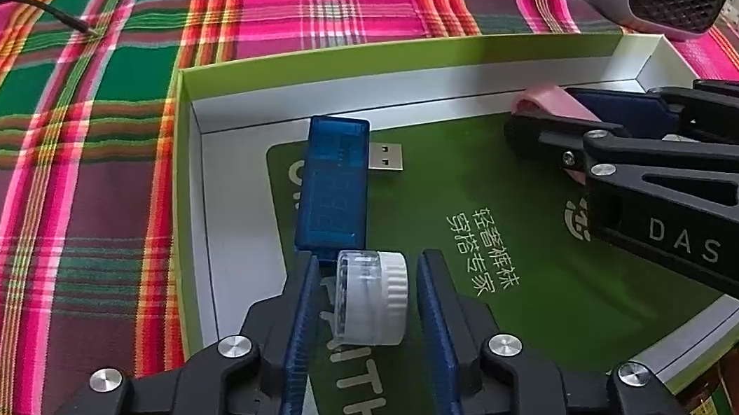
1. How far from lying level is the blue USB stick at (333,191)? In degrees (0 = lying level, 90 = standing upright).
2 deg
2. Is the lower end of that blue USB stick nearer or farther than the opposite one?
nearer
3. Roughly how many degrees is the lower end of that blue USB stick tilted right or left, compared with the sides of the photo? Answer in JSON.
{"direction": "left", "degrees": 7}
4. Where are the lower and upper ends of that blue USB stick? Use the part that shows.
(323,266) and (343,116)
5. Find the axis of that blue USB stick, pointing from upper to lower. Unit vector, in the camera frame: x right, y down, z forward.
x=-0.07, y=0.88, z=-0.47
